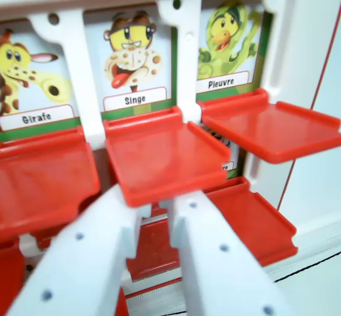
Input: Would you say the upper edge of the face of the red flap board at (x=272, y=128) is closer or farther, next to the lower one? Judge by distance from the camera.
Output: farther
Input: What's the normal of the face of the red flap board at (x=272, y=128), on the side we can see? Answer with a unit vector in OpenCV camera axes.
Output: x=-0.02, y=-0.87, z=-0.49
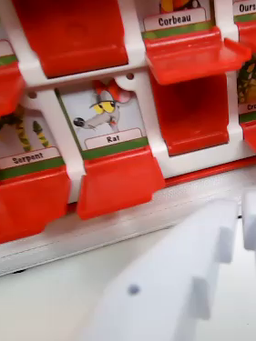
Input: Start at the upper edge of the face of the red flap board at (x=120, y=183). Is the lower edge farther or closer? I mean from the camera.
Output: closer
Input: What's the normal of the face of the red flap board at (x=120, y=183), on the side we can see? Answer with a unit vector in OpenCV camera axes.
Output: x=-0.22, y=-0.84, z=-0.50
